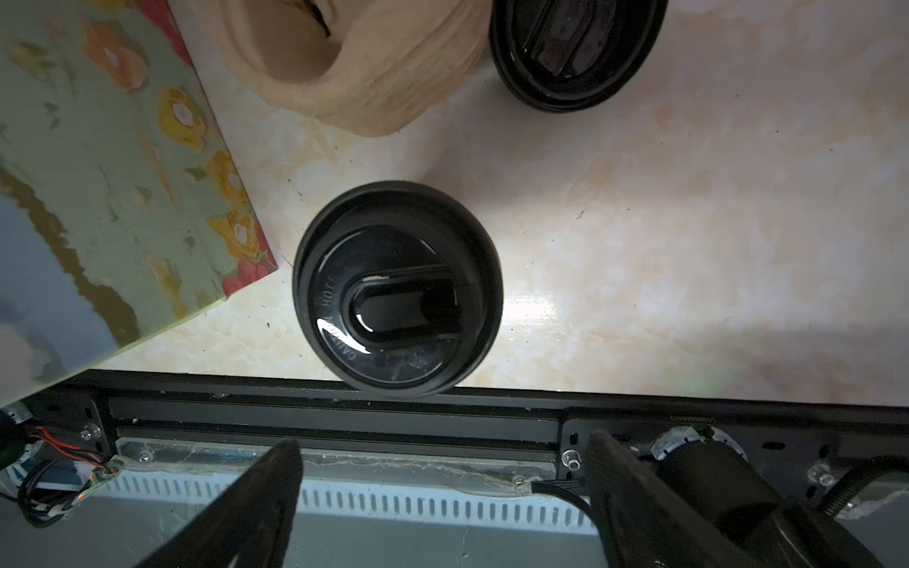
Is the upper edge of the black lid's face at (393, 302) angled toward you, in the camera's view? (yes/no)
Yes.
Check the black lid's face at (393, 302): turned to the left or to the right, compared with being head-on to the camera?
Left.
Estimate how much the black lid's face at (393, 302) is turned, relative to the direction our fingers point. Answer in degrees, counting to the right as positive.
-7
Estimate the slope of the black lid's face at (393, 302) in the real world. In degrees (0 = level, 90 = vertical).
2°.
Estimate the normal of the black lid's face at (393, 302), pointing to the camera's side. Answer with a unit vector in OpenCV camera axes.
[-0.07, 0.25, -0.96]
